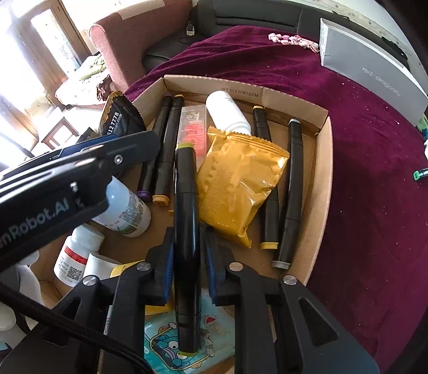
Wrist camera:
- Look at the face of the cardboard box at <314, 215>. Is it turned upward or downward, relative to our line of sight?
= Upward
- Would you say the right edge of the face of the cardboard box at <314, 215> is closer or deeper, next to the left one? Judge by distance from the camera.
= Closer
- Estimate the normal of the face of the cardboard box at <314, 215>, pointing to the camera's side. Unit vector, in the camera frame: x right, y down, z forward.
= x=-0.90, y=-0.43, z=0.08
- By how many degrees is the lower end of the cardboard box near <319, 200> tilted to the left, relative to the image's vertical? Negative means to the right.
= 9
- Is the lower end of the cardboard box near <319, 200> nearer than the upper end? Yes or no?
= Yes
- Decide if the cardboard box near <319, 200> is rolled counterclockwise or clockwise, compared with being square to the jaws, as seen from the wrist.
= Clockwise
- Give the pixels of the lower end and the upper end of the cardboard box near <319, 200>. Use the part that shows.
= <296, 281> and <323, 116>
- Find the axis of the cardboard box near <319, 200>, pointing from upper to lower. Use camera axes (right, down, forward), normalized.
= x=-0.42, y=0.82, z=-0.40
